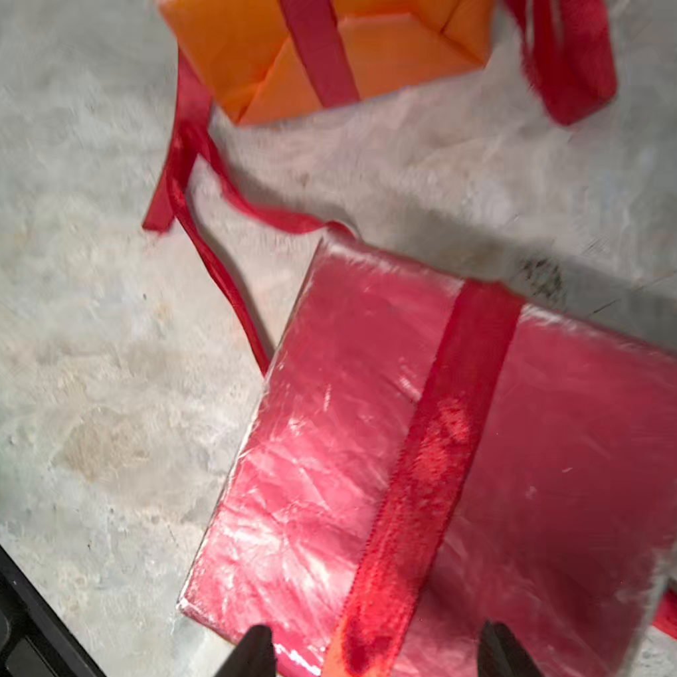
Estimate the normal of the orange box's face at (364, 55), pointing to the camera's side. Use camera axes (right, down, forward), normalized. x=0.12, y=0.98, z=-0.14
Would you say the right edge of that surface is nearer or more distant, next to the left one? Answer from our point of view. more distant
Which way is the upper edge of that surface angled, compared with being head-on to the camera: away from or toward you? toward
